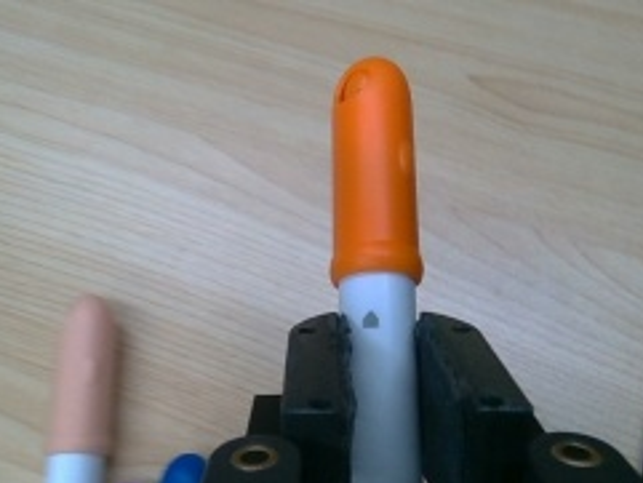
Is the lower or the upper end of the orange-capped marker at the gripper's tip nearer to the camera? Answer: Lower.
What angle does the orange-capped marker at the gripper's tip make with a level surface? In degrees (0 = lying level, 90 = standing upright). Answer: 7°.
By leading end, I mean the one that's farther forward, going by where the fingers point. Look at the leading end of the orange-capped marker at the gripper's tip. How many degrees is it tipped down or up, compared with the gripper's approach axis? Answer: Up by 59°.
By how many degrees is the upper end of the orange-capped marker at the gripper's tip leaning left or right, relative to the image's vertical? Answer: Left by 1°.
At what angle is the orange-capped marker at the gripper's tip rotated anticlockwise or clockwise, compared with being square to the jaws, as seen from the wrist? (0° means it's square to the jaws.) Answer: 0°.
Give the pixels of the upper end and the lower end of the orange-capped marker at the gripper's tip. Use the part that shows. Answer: <374, 56> and <377, 283>
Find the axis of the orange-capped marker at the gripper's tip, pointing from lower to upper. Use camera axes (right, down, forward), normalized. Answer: [0.01, -0.93, 0.36]
